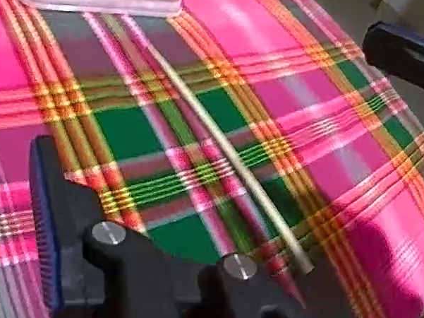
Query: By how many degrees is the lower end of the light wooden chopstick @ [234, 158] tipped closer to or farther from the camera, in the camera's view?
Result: Closer to the camera by 15 degrees
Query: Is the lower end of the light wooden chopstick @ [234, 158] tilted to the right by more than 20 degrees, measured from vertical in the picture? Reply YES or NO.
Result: YES
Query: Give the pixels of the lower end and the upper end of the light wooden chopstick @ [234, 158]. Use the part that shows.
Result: [309, 272] and [150, 47]
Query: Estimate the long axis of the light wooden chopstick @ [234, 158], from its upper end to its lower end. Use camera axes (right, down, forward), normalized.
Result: x=0.57, y=0.78, z=-0.27
